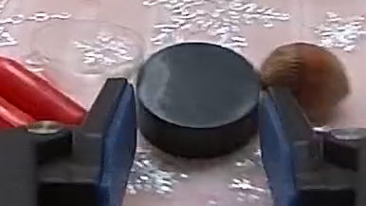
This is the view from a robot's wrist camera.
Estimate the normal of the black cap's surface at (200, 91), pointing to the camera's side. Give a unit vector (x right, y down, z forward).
[0.00, -0.71, -0.71]
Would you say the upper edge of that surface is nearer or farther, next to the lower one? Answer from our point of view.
Farther
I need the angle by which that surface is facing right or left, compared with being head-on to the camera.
1 degree right
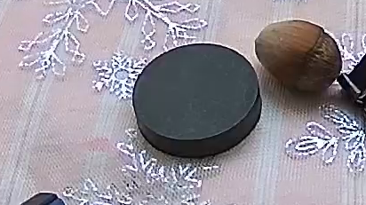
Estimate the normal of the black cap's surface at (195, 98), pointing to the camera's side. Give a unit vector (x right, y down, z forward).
[-0.16, -0.62, -0.77]
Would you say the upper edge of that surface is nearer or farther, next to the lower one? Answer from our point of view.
Farther
